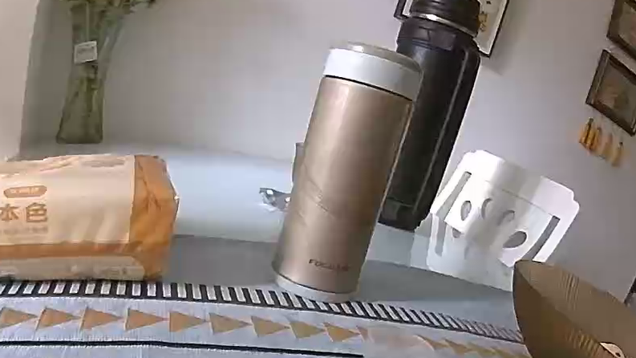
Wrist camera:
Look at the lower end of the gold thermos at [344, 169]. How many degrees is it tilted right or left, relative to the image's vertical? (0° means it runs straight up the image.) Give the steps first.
Ends: lower [311, 295]; upper [376, 46]
Result: Left by 15 degrees

